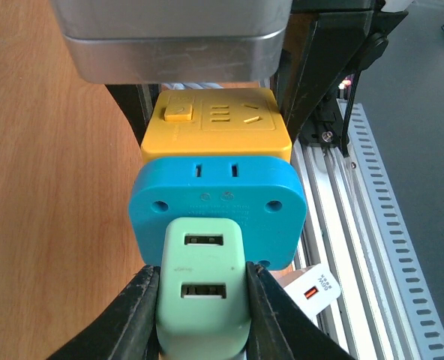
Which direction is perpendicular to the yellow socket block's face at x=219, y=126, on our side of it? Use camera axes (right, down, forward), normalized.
[0.02, -0.74, -0.67]
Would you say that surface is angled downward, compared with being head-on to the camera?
No
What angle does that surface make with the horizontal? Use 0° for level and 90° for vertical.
27°
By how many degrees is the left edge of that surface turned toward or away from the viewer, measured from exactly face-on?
Toward the viewer by 1°
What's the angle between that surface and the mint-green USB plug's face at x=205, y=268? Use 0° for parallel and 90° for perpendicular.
3°
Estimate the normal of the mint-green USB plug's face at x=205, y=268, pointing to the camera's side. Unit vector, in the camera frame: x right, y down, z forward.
[0.07, -0.75, -0.66]
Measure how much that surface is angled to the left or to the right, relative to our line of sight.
To the right by 2°
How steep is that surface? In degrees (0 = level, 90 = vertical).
26°
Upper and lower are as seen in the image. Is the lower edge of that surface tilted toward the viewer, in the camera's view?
Yes
